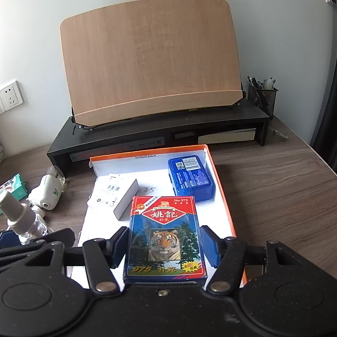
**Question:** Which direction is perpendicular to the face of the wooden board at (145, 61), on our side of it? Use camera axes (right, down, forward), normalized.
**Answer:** (0.11, 0.40, -0.91)

